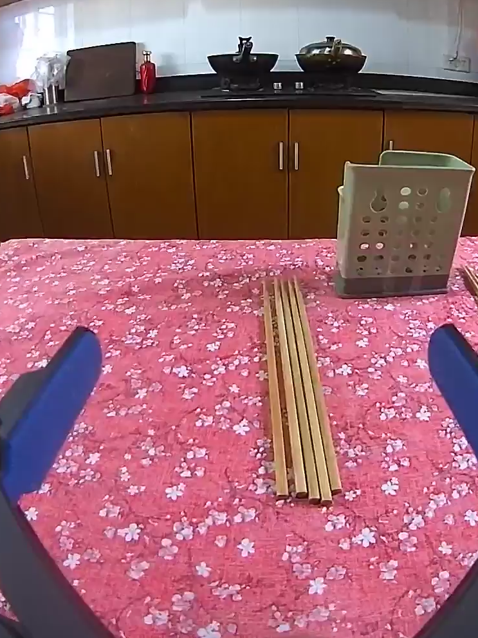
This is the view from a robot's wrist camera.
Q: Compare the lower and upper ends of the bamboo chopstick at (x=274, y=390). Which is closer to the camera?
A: The lower end.
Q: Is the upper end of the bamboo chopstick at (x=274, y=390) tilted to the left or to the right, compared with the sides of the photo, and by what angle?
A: 5° to the left.
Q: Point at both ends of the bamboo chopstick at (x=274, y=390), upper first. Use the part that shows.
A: (x=265, y=281) and (x=283, y=497)
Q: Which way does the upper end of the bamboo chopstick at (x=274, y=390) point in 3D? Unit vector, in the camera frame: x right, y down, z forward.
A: x=0.02, y=-0.58, z=0.81
